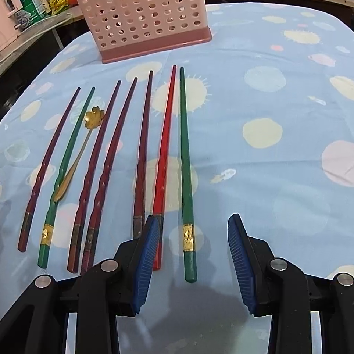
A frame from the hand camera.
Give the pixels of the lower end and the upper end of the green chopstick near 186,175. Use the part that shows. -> 191,282 and 182,67
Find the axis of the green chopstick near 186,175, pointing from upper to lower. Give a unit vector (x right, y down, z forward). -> x=0.01, y=0.83, z=-0.55
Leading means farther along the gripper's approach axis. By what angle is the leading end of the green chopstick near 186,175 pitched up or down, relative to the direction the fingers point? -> Up by 39°
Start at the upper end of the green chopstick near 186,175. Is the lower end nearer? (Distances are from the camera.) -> Yes
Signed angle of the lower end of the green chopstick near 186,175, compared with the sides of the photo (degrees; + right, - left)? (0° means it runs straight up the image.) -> 2
